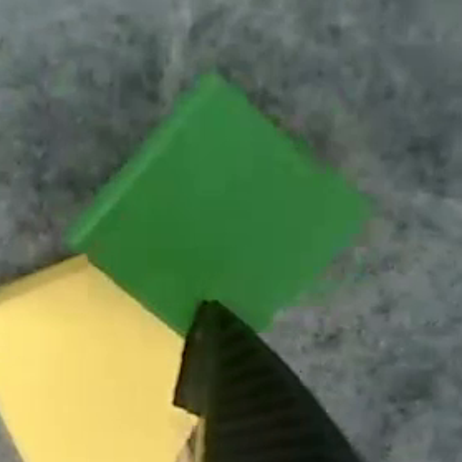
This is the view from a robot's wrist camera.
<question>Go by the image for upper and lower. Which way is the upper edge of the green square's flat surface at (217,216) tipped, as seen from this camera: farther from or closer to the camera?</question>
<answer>Closer.</answer>
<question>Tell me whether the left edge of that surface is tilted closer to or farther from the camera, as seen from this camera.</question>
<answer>Closer.</answer>
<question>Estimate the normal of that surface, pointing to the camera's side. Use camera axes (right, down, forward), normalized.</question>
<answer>x=0.22, y=0.30, z=-0.93</answer>
